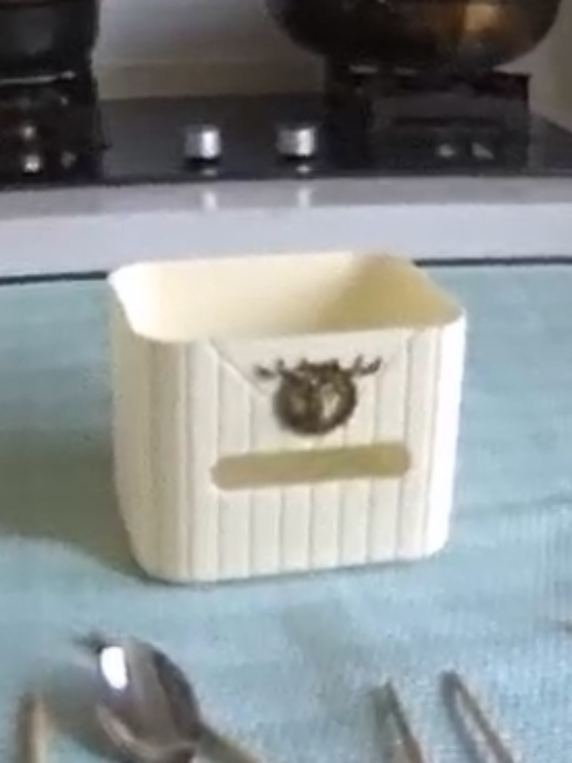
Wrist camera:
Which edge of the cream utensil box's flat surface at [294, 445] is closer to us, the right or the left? Left
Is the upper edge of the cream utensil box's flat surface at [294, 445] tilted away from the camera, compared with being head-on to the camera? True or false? False
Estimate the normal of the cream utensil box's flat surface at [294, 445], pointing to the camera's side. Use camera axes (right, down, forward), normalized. (0.24, 0.38, -0.89)
